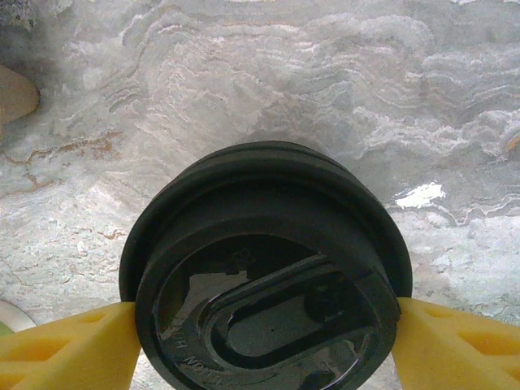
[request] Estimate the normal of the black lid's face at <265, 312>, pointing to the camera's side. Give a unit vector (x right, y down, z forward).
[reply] x=-0.06, y=0.40, z=-0.91
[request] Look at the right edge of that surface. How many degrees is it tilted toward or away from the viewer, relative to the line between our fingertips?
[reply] Toward by 3°
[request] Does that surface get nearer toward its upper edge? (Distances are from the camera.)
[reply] Yep
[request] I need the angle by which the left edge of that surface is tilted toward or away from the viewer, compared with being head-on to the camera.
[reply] Away by 4°
